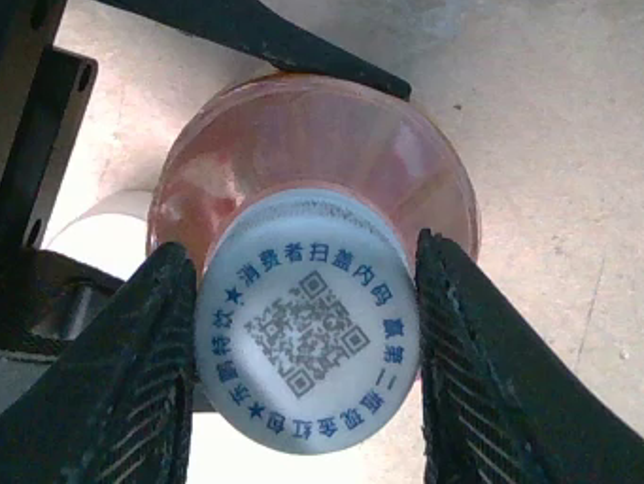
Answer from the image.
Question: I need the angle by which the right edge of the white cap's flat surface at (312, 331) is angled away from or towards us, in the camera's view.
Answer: 2 degrees towards

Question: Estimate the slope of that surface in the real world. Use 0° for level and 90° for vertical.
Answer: 2 degrees

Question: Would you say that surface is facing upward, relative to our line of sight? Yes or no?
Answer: no

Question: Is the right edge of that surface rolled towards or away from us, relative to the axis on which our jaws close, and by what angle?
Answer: 2 degrees towards

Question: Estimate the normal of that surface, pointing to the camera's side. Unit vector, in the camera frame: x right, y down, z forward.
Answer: x=-0.02, y=0.20, z=-0.98

